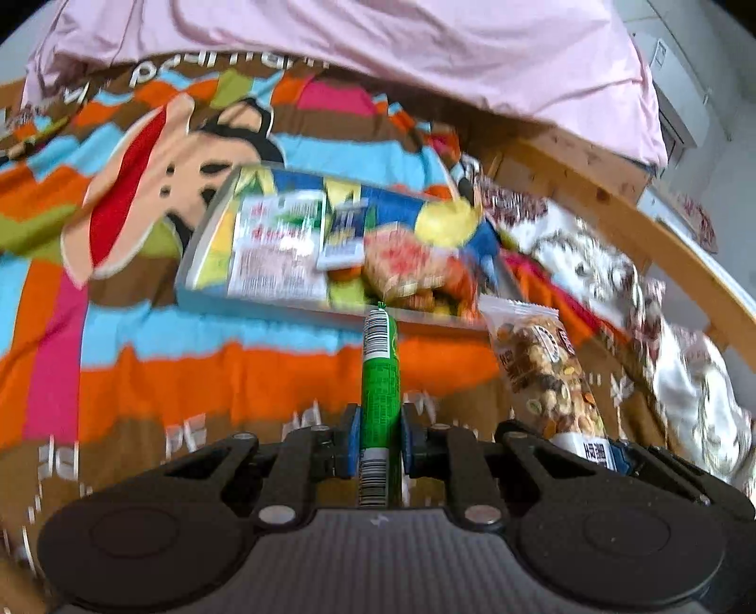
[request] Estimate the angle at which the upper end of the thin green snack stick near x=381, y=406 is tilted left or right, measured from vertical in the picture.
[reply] 0°
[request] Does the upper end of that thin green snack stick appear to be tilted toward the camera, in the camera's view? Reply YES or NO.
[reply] NO
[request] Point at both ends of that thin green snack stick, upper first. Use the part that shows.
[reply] x=381, y=303 and x=381, y=507
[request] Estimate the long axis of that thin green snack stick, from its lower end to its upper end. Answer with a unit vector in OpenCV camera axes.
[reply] (0.01, -0.58, 0.81)
